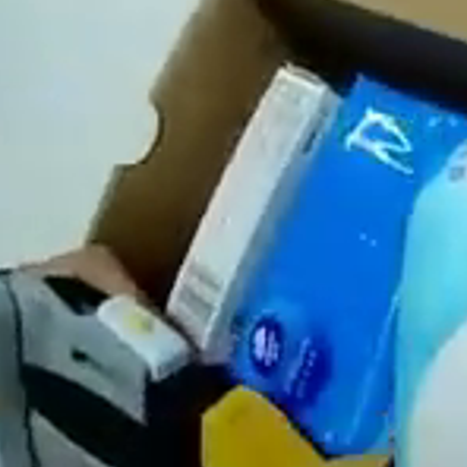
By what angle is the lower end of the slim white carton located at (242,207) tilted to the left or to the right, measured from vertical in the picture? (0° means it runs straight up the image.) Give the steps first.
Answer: Ends: lower (185,345); upper (310,74)
Result: 25 degrees left
